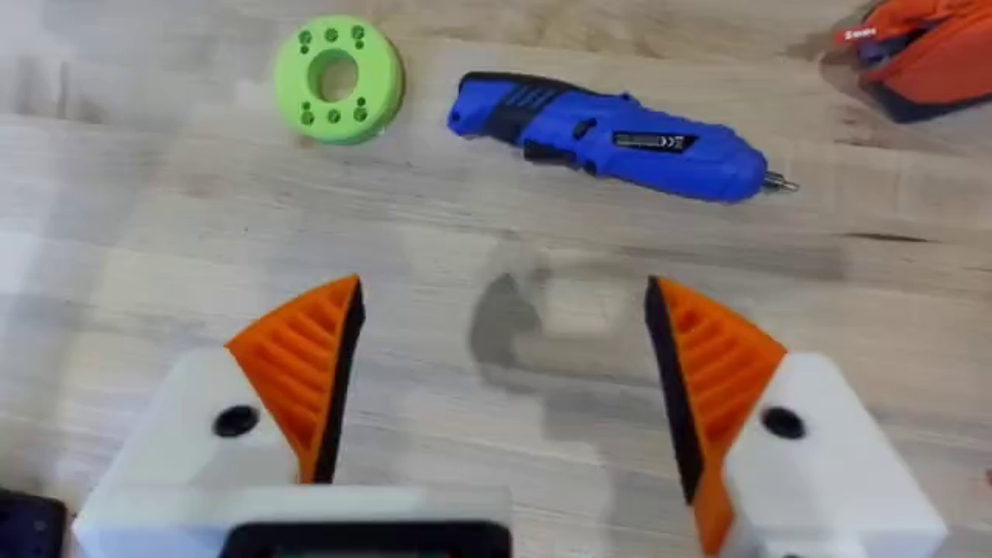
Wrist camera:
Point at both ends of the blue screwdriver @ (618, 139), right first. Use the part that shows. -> (796, 191) and (454, 92)
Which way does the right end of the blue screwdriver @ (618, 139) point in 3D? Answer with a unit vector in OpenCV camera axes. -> x=0.94, y=0.31, z=-0.14
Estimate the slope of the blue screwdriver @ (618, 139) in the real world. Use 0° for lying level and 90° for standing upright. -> 1°.
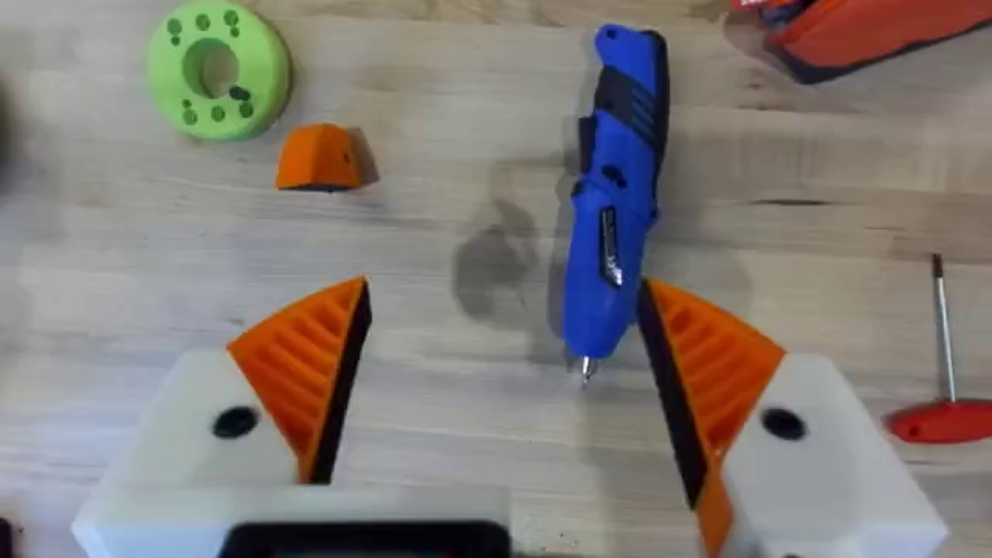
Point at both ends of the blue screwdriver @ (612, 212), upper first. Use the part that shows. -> (642, 27) and (585, 383)
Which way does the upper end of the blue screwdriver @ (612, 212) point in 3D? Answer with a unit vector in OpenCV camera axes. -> x=0.14, y=-0.98, z=-0.10
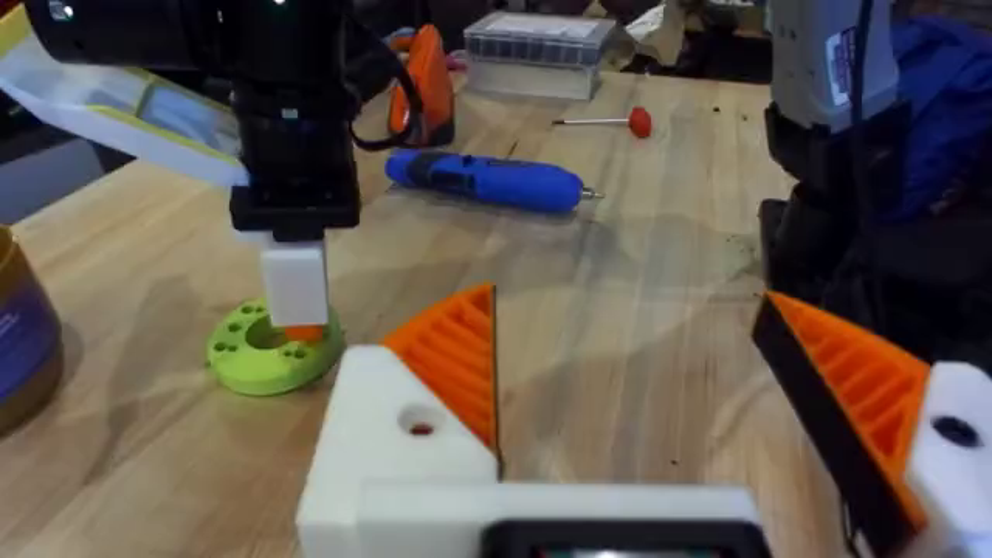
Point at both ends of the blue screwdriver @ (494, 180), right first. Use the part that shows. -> (601, 199) and (386, 162)
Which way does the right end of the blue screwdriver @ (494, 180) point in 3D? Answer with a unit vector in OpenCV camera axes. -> x=0.93, y=0.21, z=-0.31
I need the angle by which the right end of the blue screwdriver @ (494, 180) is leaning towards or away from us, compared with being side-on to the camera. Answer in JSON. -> {"direction": "towards", "degrees": 21}
